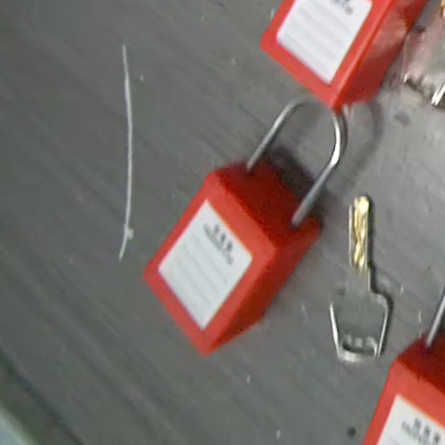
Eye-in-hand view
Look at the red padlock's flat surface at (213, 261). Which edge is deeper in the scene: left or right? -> left
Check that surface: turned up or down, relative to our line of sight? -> down
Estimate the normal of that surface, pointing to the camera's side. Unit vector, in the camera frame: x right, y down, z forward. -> (-0.74, 0.23, -0.63)
